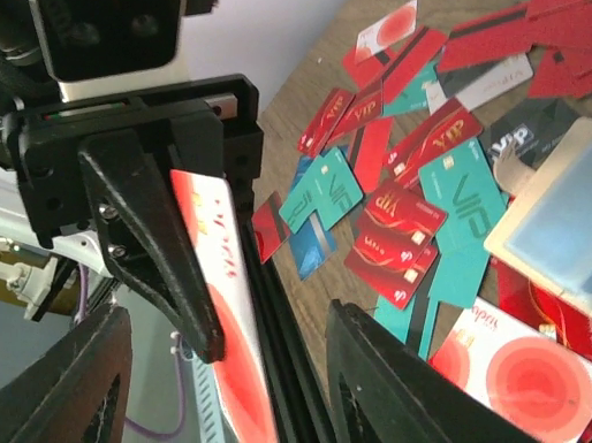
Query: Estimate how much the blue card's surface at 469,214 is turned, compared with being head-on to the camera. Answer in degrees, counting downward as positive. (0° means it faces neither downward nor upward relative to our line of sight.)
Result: -26
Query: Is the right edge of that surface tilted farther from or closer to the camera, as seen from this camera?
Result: closer
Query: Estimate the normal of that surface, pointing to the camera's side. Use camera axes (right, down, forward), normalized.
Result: [-0.74, -0.38, -0.56]
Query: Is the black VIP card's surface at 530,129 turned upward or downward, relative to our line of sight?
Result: up
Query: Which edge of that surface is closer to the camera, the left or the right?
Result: right
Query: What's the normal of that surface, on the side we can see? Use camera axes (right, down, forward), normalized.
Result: [-0.74, -0.38, -0.56]
